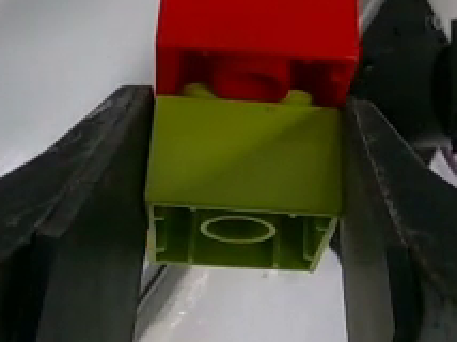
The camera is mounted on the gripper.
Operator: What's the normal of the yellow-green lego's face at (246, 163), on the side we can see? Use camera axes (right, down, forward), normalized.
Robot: [0.03, -0.13, -0.99]
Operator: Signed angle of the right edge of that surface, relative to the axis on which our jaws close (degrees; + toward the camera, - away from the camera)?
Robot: -5
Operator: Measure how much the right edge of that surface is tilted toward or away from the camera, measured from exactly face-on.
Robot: 3° away
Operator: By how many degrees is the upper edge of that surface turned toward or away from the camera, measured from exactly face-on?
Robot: 8° away
